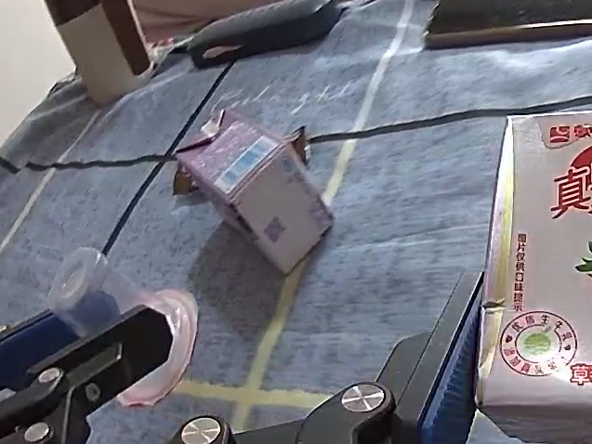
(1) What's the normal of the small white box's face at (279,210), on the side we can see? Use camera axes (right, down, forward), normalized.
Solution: (0.52, 0.37, -0.77)
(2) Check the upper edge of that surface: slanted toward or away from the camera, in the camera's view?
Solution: toward the camera
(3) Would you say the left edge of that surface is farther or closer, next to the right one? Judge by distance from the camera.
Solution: closer
